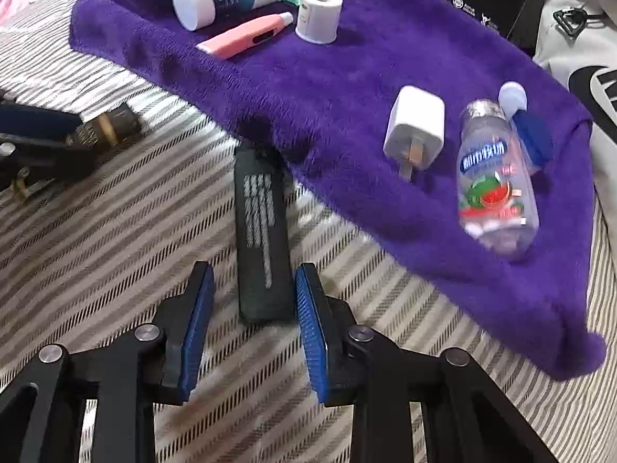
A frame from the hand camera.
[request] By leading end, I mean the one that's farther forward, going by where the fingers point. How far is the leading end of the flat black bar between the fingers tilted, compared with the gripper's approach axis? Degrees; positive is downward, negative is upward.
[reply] -47
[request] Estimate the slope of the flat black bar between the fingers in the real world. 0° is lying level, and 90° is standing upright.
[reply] 3 degrees
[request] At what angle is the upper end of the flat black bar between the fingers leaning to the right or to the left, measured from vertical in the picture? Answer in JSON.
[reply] {"direction": "left", "degrees": 4}
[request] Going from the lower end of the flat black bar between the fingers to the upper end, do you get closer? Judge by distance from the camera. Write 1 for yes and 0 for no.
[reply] 0
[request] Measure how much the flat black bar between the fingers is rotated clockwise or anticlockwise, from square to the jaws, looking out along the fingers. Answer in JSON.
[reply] {"direction": "anticlockwise", "degrees": 5}
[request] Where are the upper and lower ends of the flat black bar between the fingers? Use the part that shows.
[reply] (255, 139) and (268, 324)
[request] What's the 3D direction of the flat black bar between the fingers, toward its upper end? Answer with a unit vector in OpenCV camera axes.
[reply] x=-0.13, y=-0.93, z=0.35
